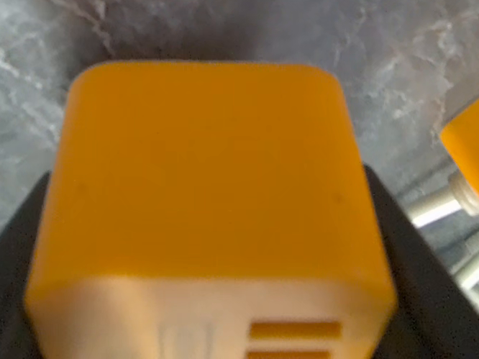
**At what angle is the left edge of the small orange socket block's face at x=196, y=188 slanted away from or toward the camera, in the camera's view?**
3 degrees toward

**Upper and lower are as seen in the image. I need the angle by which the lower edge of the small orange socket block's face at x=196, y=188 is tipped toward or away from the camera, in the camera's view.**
23 degrees toward

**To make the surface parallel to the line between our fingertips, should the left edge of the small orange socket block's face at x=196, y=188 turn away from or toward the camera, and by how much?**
turn it 2 degrees away from the camera

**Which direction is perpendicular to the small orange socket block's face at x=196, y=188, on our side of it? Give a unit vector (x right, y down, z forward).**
[0.11, -0.40, -0.91]

